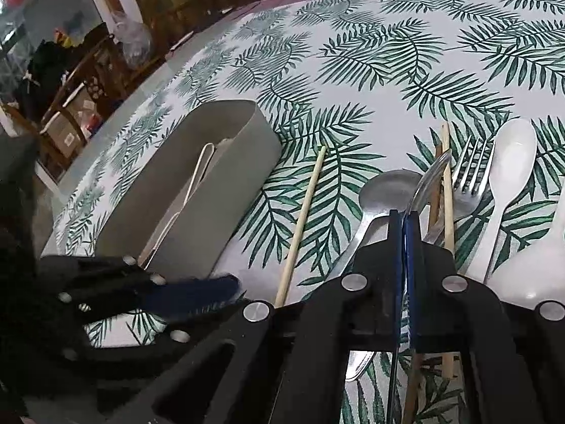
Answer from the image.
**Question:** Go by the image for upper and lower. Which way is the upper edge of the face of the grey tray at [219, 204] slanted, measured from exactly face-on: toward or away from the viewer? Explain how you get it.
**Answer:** Normal (right, down, forward): [0.73, 0.20, -0.65]
Result: toward

